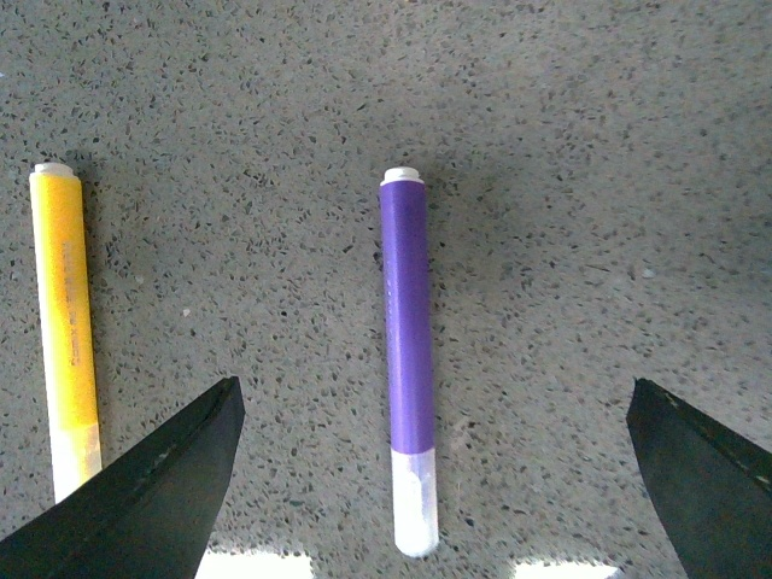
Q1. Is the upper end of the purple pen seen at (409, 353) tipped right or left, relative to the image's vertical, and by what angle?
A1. left by 2 deg

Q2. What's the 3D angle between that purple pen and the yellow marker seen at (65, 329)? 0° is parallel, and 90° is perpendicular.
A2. 3 deg

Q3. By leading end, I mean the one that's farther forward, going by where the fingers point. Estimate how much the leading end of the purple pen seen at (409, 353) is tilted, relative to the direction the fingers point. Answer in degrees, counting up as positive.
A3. 59

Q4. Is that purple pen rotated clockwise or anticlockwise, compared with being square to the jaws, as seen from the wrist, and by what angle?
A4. anticlockwise by 4 deg

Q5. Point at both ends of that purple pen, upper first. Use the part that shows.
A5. (402, 167) and (416, 556)

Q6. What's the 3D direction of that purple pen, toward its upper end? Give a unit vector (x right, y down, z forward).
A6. x=-0.04, y=-1.00, z=0.02

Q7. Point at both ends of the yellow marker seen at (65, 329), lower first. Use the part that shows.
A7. (81, 496) and (50, 162)

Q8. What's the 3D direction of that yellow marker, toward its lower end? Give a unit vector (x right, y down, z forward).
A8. x=0.09, y=1.00, z=-0.01

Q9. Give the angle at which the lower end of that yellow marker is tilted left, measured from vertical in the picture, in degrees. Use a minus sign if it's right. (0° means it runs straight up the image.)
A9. -5

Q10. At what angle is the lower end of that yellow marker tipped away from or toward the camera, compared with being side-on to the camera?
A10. away by 1 deg

